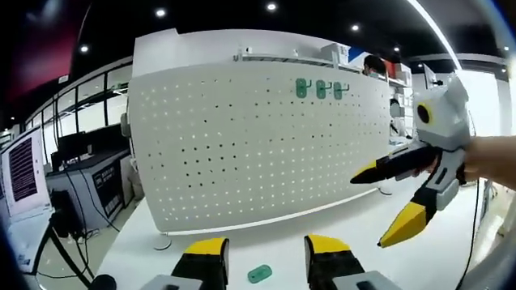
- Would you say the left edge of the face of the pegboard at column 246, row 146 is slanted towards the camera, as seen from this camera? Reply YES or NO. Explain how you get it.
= Normal (right, down, forward): x=0.23, y=0.17, z=-0.96
Result: YES
